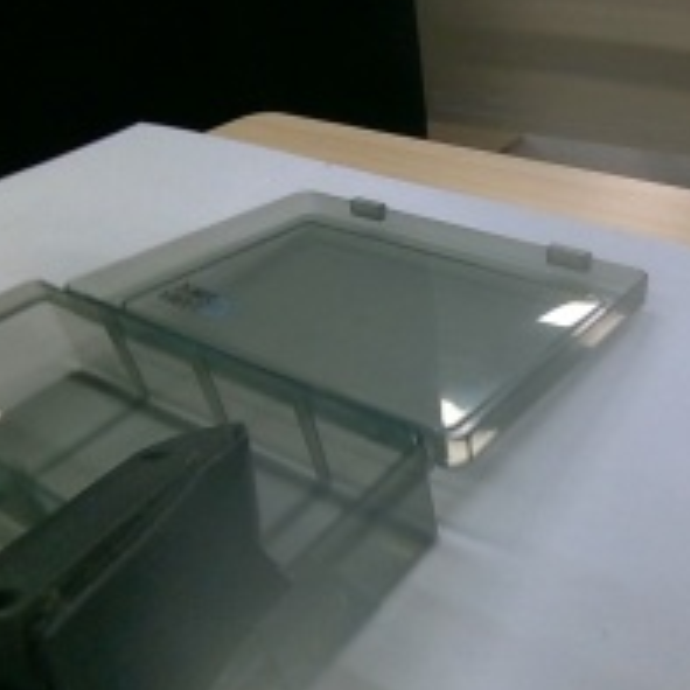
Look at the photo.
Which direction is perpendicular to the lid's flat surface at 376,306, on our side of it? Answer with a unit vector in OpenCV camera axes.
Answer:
x=-0.22, y=-0.81, z=-0.55
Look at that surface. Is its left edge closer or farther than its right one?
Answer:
Farther
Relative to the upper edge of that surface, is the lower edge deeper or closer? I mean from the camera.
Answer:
Closer
